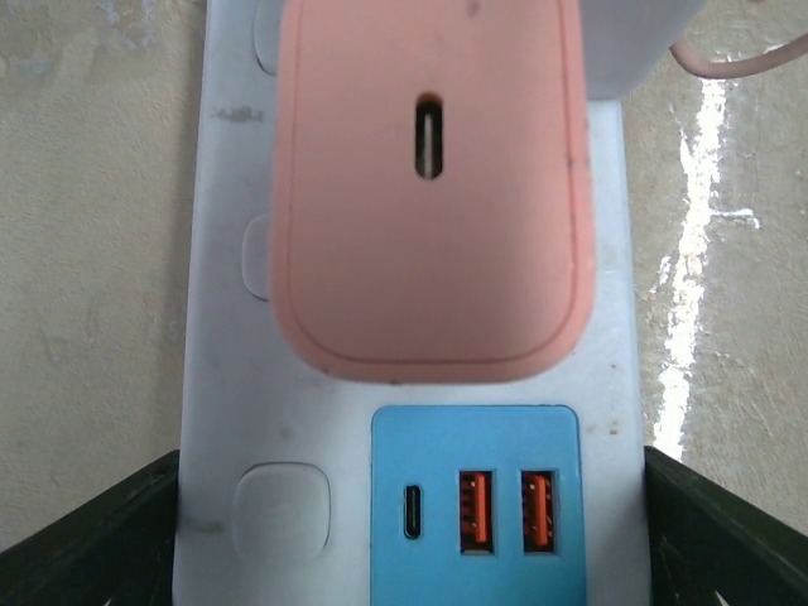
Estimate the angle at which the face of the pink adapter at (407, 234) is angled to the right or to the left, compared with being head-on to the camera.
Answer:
To the left by 1 degree.
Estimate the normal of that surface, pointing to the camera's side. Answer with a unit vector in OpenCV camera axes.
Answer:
x=-0.02, y=-0.06, z=-1.00
